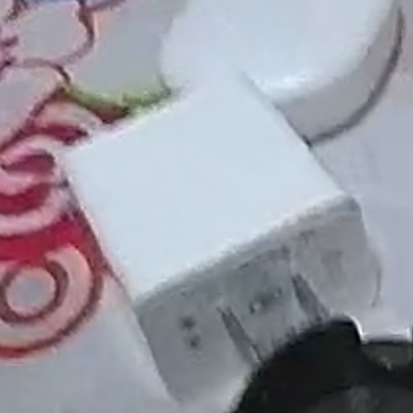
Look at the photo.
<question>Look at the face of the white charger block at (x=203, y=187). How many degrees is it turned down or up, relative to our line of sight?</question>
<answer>Up by 50 degrees</answer>
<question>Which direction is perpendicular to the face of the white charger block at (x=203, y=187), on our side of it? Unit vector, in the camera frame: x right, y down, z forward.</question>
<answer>[-0.27, -0.73, -0.63]</answer>
